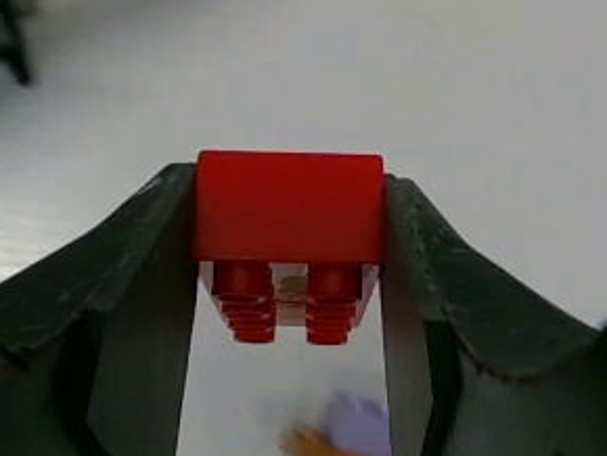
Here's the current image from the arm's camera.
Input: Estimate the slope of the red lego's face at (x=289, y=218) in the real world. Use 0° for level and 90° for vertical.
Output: 18 deg
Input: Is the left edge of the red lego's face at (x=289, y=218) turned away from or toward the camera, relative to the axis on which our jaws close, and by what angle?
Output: toward by 2 deg
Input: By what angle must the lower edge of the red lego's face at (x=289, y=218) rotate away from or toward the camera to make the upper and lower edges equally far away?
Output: turn it away from the camera by 17 deg
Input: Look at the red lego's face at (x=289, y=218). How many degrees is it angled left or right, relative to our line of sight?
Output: left by 1 deg
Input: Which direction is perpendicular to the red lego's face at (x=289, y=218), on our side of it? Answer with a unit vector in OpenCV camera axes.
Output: (0.00, -0.29, -0.96)
